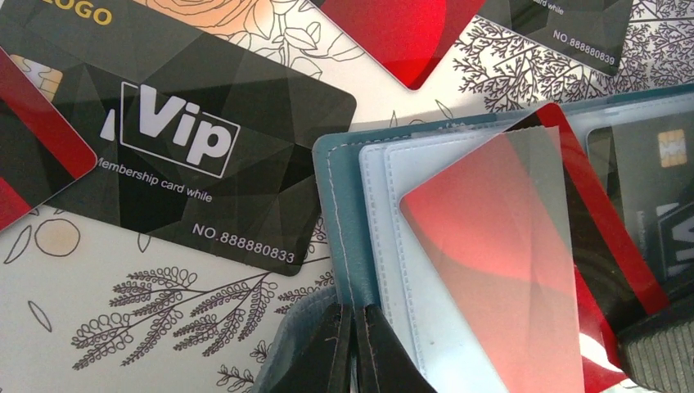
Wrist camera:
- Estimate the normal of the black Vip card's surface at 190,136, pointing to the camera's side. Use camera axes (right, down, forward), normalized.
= (0.25, 0.00, -0.97)
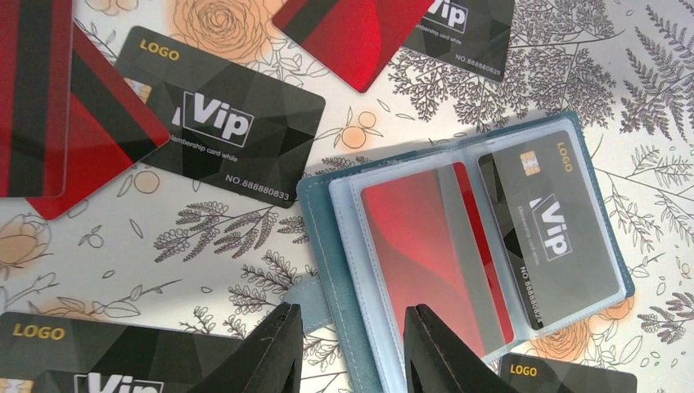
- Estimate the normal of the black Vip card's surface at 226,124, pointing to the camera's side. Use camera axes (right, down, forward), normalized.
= (0.24, -0.11, -0.96)
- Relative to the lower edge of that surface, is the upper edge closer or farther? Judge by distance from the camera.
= farther
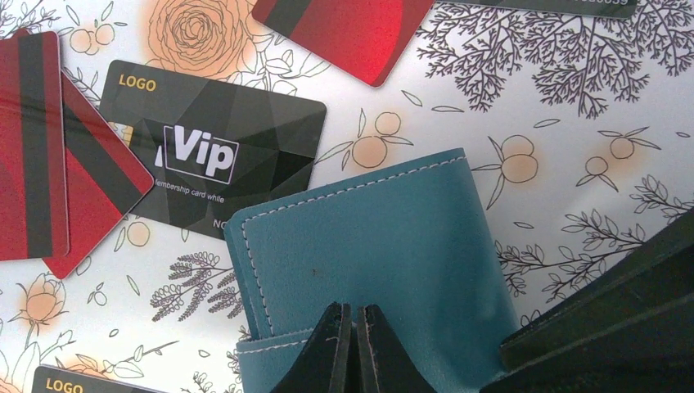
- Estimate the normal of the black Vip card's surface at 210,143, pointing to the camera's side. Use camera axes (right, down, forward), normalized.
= (-0.14, -0.02, -0.99)
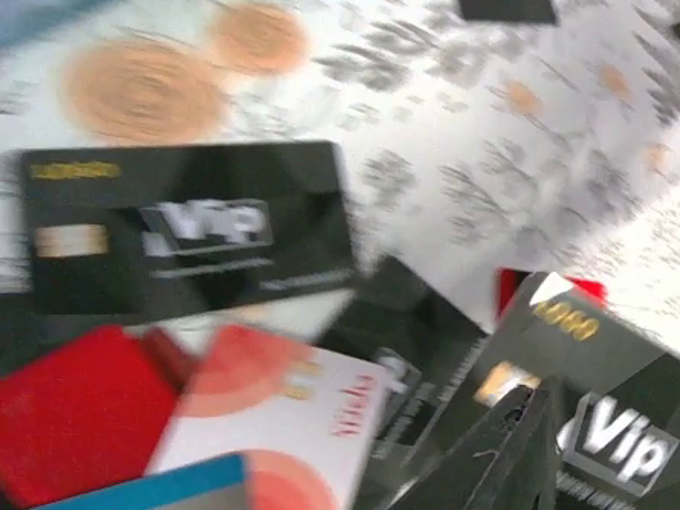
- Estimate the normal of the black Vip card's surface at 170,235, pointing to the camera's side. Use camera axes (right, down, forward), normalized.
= (0.26, -0.22, -0.94)
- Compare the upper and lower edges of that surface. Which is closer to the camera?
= lower
